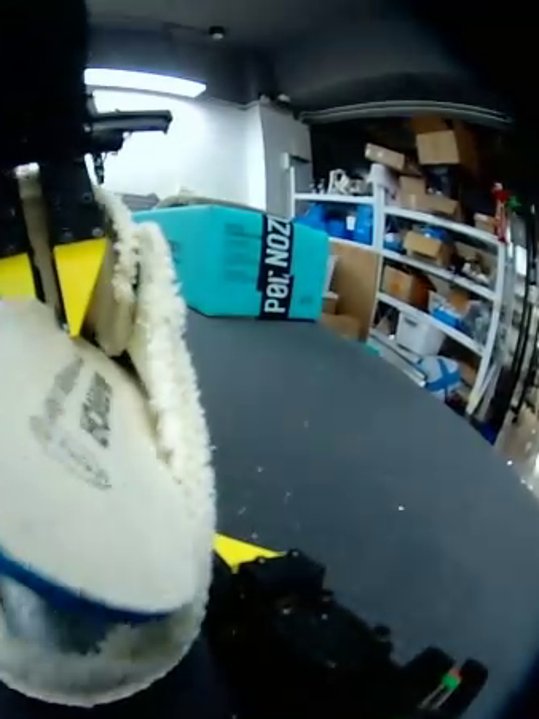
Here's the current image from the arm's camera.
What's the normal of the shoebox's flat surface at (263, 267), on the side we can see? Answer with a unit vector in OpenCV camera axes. [0.59, 0.40, -0.70]
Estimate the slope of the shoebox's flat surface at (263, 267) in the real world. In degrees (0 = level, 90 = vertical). 89 deg
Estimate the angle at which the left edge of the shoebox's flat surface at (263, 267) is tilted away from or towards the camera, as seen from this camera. 38 deg towards
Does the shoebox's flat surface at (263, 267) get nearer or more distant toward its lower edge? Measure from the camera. more distant
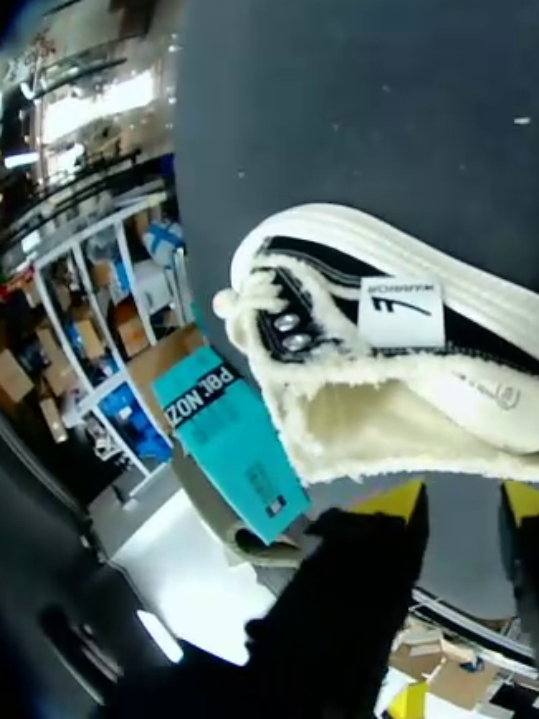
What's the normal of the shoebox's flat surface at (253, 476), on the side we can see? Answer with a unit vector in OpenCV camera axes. [0.57, 0.44, -0.69]
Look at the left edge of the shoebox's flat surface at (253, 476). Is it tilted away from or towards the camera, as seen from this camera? towards
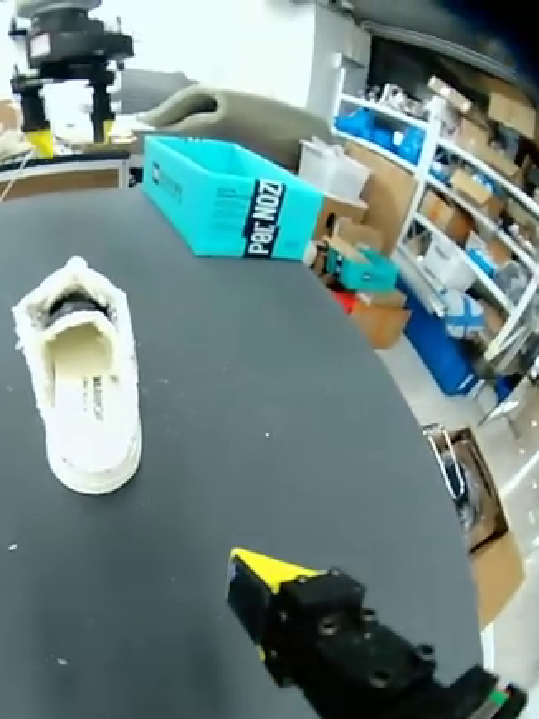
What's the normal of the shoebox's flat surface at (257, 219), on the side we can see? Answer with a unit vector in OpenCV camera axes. [0.43, 0.72, -0.54]
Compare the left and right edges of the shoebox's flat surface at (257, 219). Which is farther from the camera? right
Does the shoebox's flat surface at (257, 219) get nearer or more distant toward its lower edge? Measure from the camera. more distant
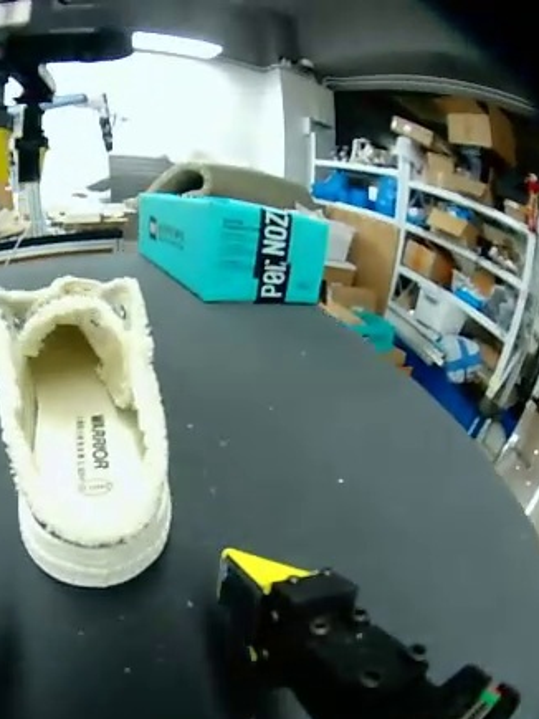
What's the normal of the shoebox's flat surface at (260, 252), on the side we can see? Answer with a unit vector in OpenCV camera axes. [0.53, 0.49, -0.69]
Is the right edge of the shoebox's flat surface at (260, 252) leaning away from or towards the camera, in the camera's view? away
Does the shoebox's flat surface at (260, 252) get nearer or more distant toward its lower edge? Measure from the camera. more distant
